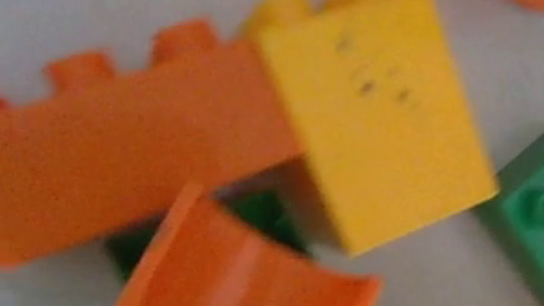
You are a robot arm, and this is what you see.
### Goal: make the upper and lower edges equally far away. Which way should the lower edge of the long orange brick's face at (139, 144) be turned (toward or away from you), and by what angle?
turn it away from me by 4 degrees

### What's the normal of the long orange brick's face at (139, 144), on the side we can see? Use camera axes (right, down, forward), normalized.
[0.16, -0.07, -0.98]

